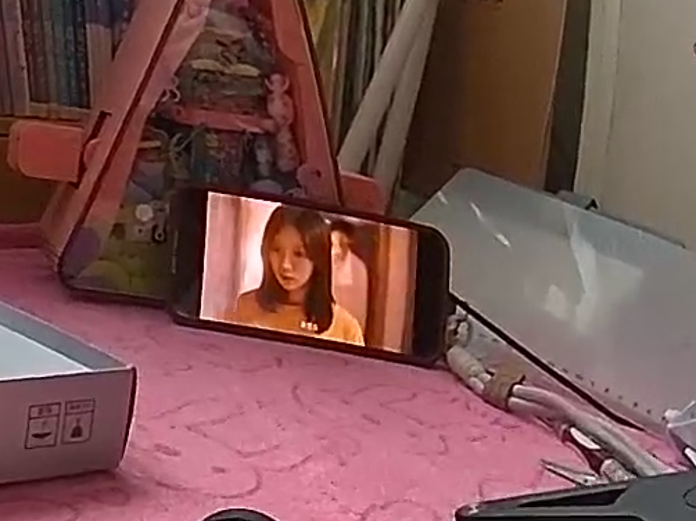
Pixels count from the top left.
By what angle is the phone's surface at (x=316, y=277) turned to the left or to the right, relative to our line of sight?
right by 16°
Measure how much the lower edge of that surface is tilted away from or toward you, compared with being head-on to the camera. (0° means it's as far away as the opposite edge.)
toward by 7°
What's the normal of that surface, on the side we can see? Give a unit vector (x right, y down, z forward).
x=0.31, y=-0.14, z=-0.94
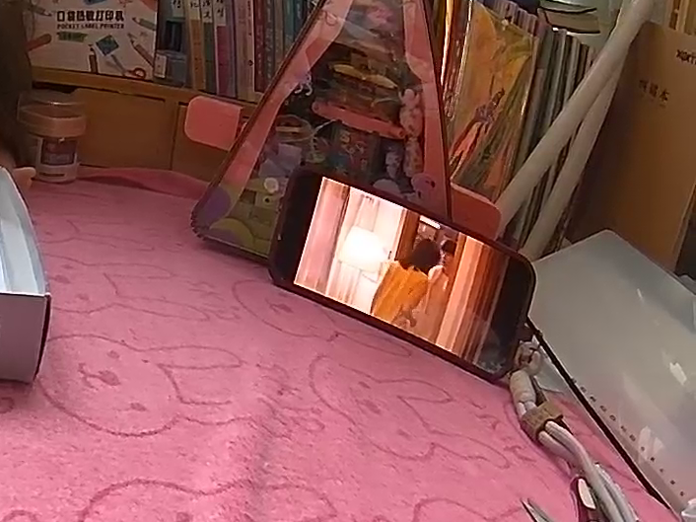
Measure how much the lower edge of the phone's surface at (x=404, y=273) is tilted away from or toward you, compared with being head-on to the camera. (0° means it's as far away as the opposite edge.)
toward by 7°
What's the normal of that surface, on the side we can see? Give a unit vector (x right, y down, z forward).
x=-0.01, y=-0.13, z=-0.99
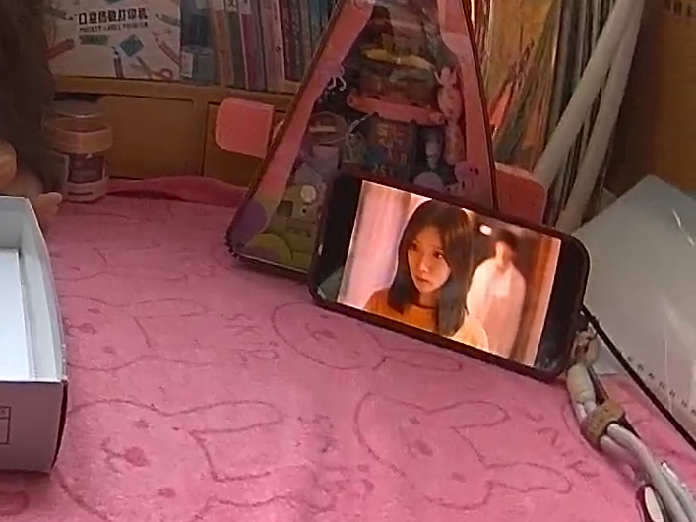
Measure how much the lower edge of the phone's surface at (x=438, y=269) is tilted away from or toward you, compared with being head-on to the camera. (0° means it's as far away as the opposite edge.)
toward by 4°
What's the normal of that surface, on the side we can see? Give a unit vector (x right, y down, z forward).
x=-0.07, y=-0.08, z=-0.99
